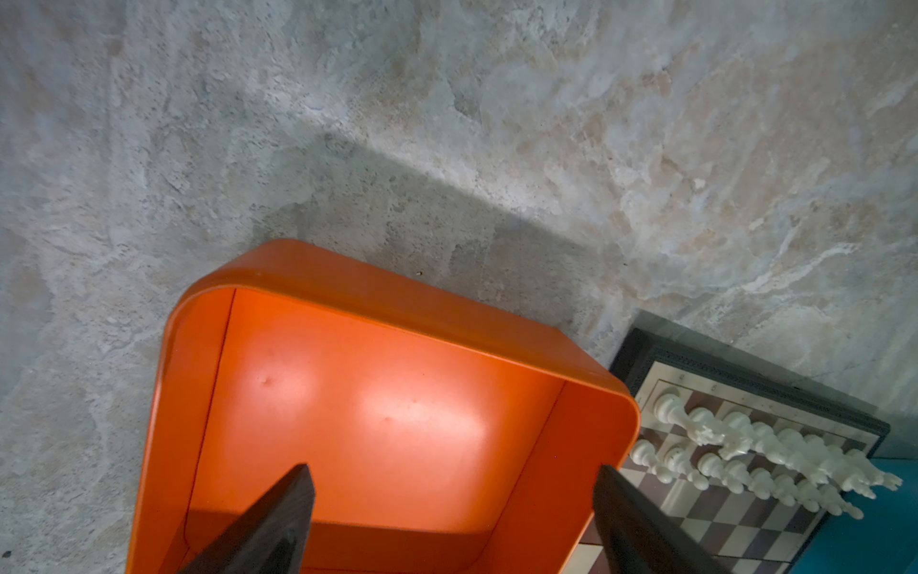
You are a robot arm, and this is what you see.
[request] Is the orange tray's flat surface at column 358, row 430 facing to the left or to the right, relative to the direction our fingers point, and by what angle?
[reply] right by 11°
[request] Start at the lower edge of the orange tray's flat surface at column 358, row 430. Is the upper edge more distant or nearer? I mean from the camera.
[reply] nearer
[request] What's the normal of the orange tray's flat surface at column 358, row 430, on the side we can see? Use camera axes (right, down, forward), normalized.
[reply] x=0.22, y=0.29, z=-0.93
